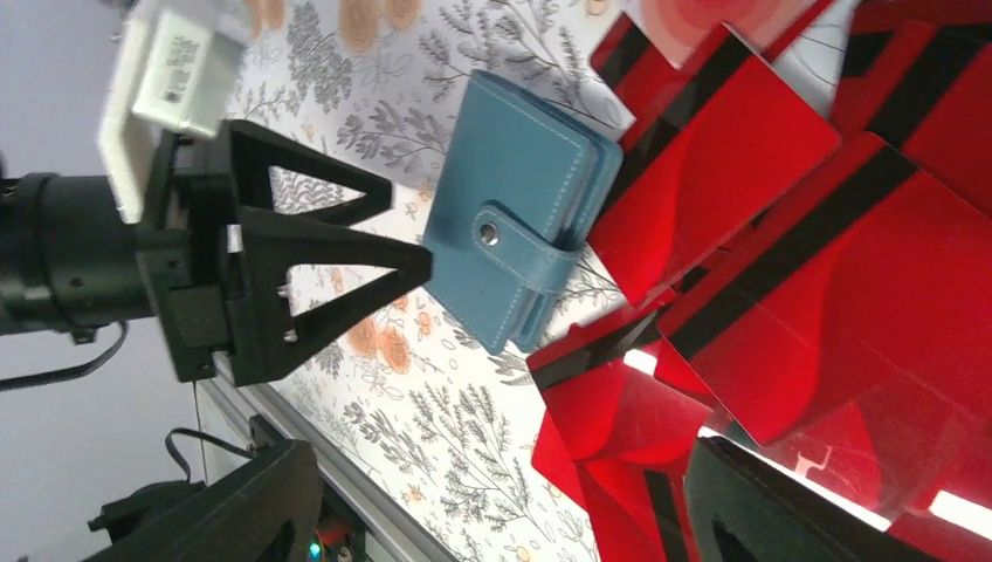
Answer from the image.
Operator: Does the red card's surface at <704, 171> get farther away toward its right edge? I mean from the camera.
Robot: no
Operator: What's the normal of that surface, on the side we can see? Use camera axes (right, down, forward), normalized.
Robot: (-0.73, 0.12, -0.68)
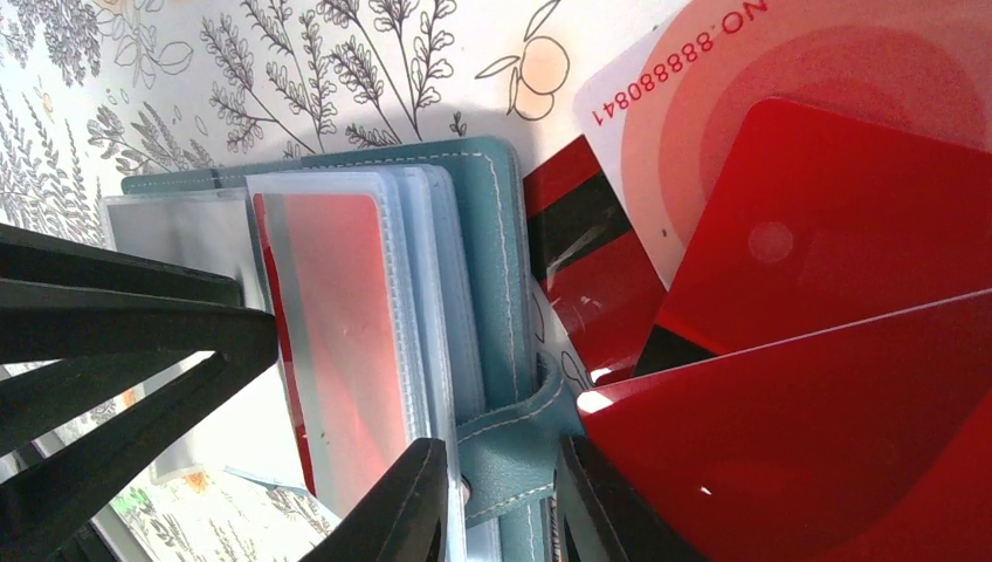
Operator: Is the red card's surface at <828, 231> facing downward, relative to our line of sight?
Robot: yes
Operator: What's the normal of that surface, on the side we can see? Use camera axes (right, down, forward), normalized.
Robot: (-0.58, 0.23, -0.78)
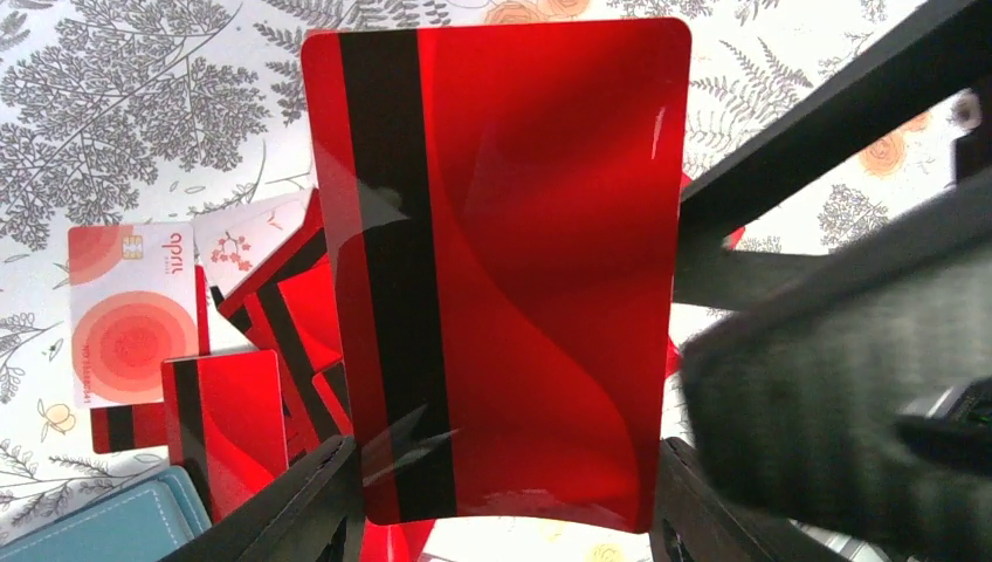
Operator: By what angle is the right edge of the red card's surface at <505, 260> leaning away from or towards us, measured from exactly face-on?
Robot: towards us by 1 deg
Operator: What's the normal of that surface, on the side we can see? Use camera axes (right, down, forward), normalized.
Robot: (-0.03, 0.33, -0.94)
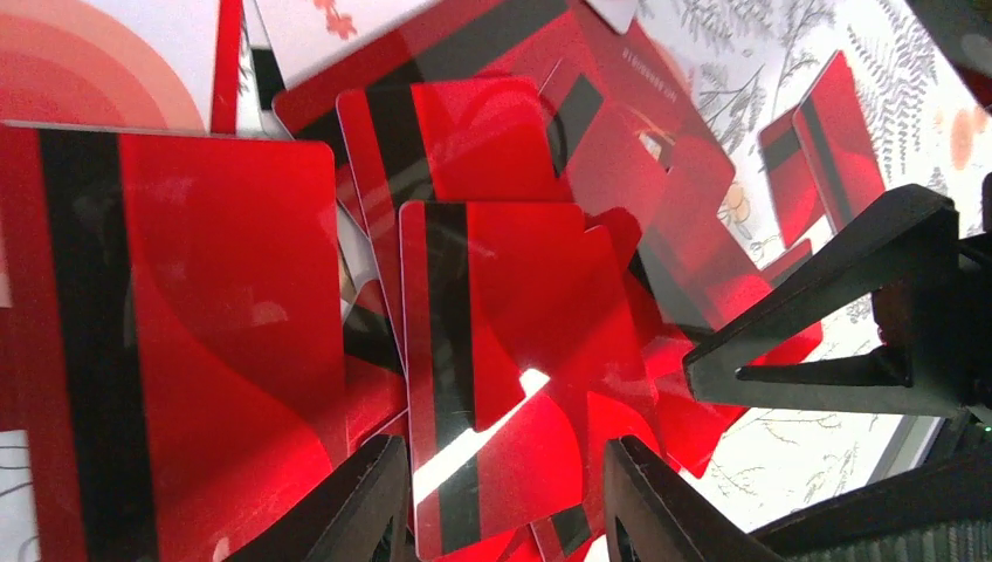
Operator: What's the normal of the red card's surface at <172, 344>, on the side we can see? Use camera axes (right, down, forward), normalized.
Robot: (0.48, 0.09, -0.87)
